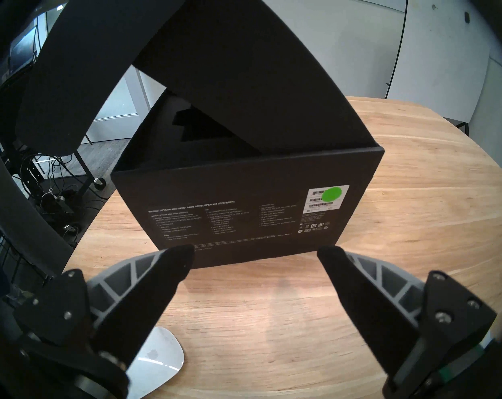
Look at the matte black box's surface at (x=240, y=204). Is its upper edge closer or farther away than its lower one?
Closer

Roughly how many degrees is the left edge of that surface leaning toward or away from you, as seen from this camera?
9° toward

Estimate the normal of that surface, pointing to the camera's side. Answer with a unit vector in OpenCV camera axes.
x=0.14, y=0.72, z=-0.68

